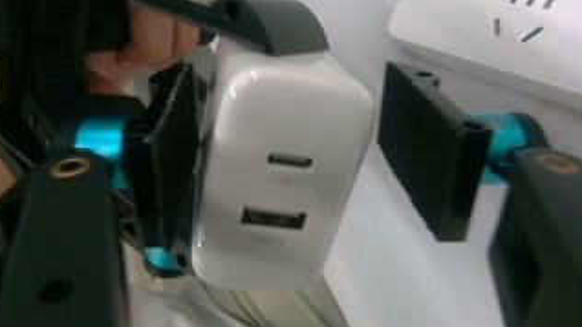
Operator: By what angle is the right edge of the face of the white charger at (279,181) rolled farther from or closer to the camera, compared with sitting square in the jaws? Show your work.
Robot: Normal (right, down, forward): (0.08, 0.47, -0.88)
Line between the fingertips: (1.00, 0.00, 0.09)
Result: 0°
